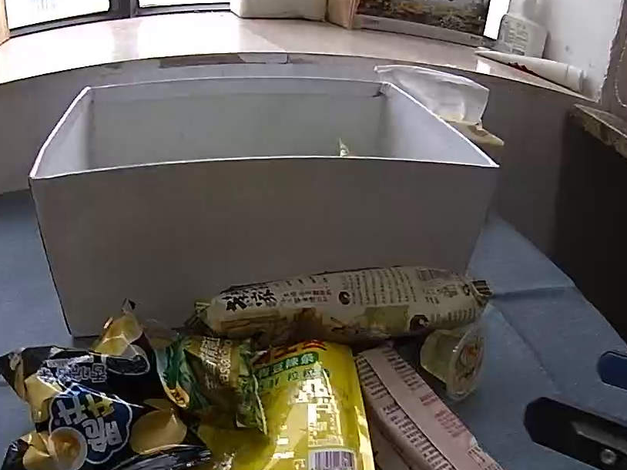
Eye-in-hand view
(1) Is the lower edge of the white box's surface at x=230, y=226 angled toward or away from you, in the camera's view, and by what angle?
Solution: 32 degrees away from me.
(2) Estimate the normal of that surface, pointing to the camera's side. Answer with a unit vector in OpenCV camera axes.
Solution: [0.24, 0.55, -0.80]
